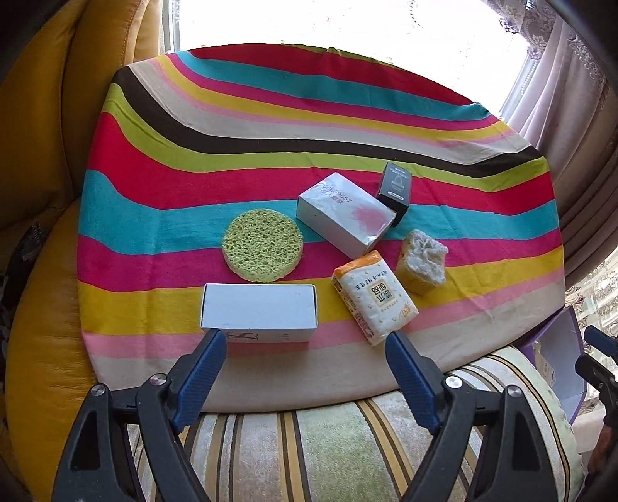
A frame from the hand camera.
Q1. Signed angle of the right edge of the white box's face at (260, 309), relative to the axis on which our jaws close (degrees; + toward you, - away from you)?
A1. -7

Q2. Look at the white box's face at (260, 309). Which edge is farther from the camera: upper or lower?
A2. Upper.

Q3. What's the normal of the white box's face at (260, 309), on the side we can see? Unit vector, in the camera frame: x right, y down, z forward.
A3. [0.15, -0.53, -0.83]

